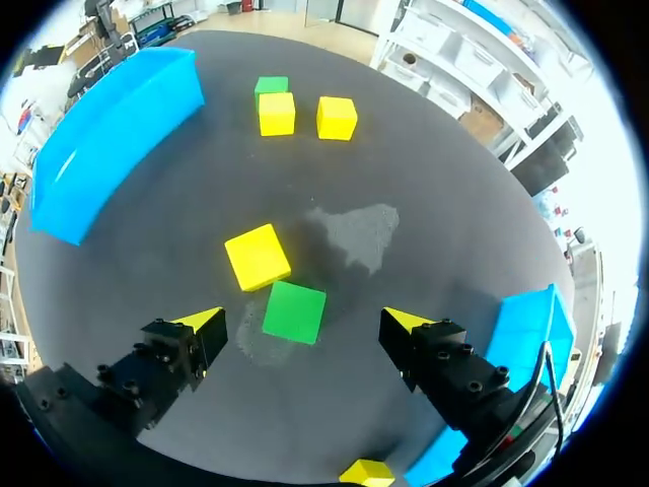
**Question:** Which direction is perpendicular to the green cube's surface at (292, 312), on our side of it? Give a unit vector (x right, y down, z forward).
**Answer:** (0.21, -0.31, -0.93)

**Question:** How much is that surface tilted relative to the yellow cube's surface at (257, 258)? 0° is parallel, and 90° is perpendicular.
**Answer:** 5 deg.

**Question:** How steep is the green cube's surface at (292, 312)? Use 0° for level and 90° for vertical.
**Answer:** 4 deg.

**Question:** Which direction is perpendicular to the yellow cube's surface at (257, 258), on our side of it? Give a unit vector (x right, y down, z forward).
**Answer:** (0.21, -0.22, -0.95)

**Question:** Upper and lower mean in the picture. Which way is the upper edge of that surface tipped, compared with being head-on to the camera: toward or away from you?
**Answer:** Away.

